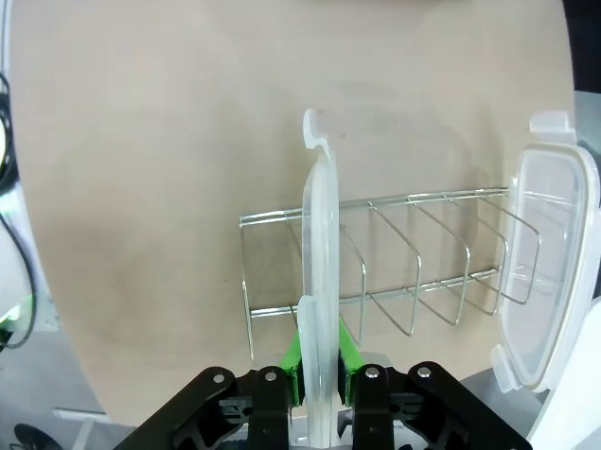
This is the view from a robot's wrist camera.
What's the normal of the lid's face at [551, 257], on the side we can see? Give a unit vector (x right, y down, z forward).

(-0.98, 0.01, 0.21)

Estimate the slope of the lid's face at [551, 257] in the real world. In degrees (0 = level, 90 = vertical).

71°

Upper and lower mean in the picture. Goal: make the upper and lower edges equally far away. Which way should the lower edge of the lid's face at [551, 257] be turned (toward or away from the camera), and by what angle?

turn it 2° toward the camera

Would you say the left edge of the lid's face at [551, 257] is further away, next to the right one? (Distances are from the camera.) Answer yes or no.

yes

